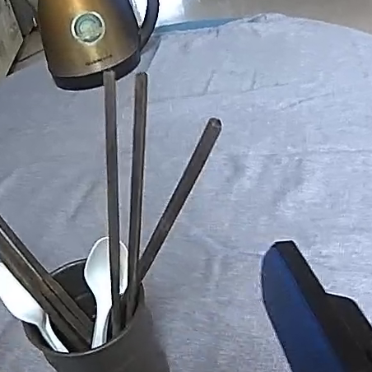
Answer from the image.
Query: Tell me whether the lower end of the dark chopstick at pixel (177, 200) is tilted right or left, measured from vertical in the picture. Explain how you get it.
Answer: Ends: lower (135, 280); upper (218, 119)
Result: left
